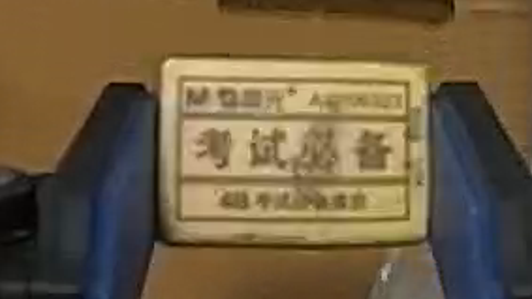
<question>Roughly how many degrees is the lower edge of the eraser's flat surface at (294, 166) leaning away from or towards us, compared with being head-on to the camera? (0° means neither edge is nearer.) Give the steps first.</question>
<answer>Normal (right, down, forward): [0.05, -0.06, -1.00]
Result: 3° towards</answer>
